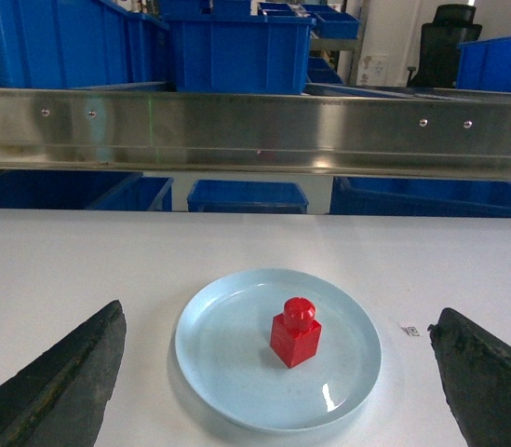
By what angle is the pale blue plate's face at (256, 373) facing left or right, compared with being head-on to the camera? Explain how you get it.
Normal (right, down, forward): x=0.02, y=-0.85, z=-0.52
Result: right by 2 deg
